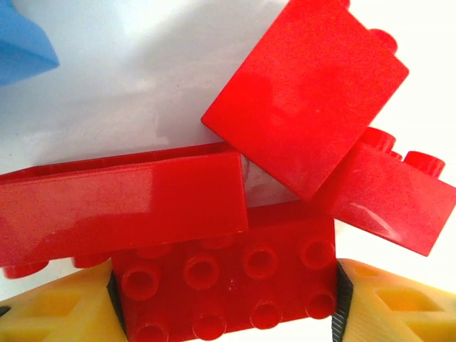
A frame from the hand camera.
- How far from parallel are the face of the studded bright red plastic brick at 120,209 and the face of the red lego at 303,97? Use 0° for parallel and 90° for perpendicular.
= 0 deg
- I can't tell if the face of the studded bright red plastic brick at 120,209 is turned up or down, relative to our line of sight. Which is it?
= down
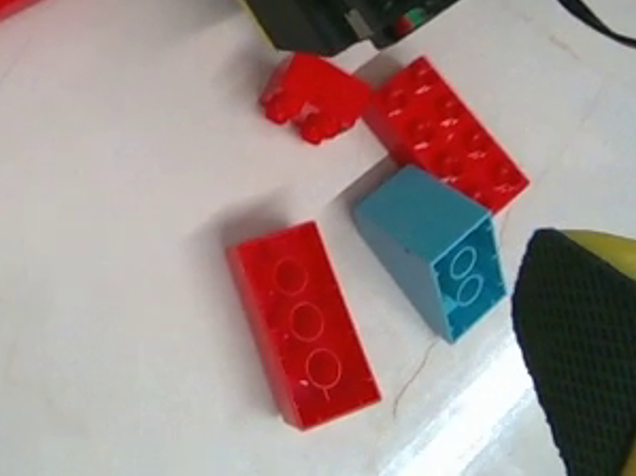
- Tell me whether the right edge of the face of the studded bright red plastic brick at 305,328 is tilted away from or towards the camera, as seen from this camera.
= away
